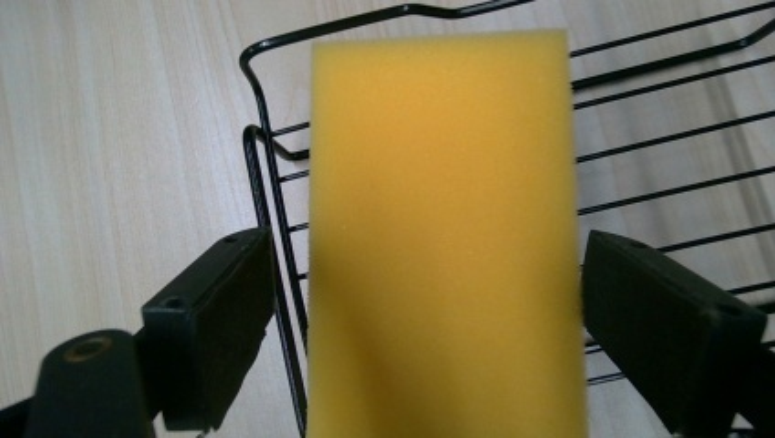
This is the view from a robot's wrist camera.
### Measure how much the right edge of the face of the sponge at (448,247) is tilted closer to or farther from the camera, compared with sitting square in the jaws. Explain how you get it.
Normal (right, down, forward): [-0.08, -0.10, -0.99]
Line between the fingertips: [1.00, 0.01, 0.01]
Result: 5 deg closer to the camera.

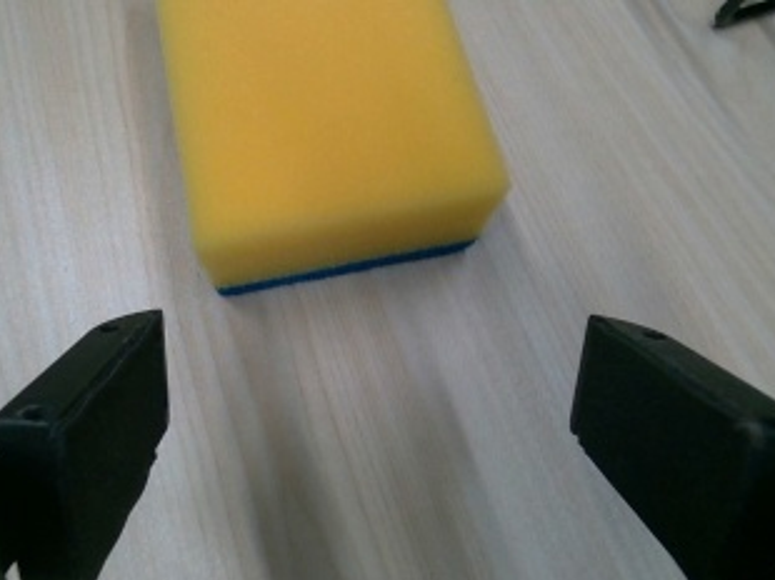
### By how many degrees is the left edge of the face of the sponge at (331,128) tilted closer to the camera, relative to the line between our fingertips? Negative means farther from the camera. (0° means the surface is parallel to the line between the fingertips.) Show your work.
Normal (right, down, forward): [0.13, -0.28, -0.95]
Line between the fingertips: [0.99, 0.01, 0.14]
Result: 0

